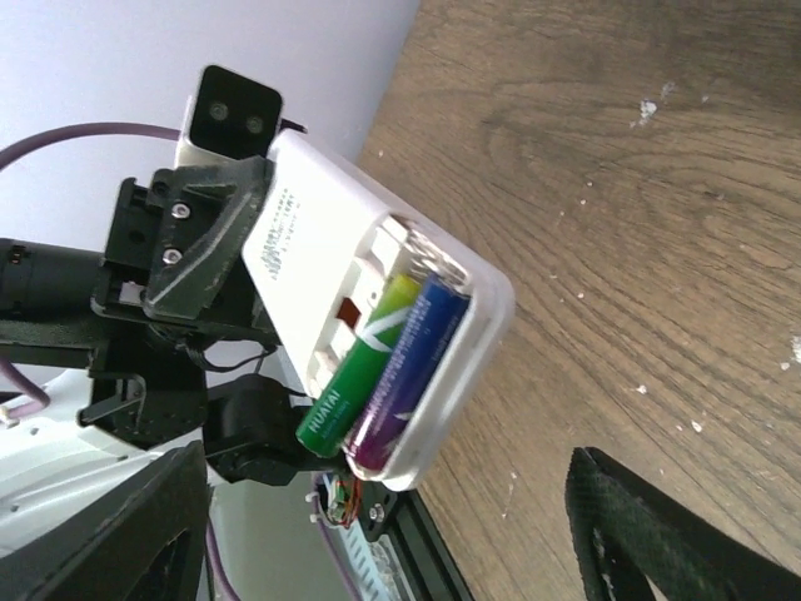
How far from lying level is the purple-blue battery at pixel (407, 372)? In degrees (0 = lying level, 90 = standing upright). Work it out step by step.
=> Ends: upper (452, 282); lower (361, 466)
Axis, lower to upper (right, down, forward): (0.41, -0.87, -0.27)
Up: (-0.82, -0.15, -0.55)
Result: 3°
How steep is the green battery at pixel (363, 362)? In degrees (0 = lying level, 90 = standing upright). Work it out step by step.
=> Ends: upper (412, 277); lower (311, 451)
Axis, lower to upper (right, down, forward): (0.50, -0.86, -0.11)
Up: (-0.82, -0.15, -0.55)
Result: 13°
